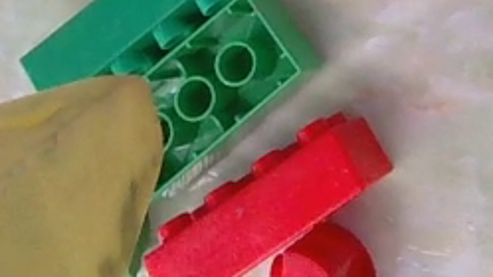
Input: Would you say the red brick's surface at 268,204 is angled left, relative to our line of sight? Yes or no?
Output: Yes
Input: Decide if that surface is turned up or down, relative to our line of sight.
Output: Down
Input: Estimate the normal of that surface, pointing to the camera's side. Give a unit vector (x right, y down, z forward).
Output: (-0.42, 0.14, -0.89)
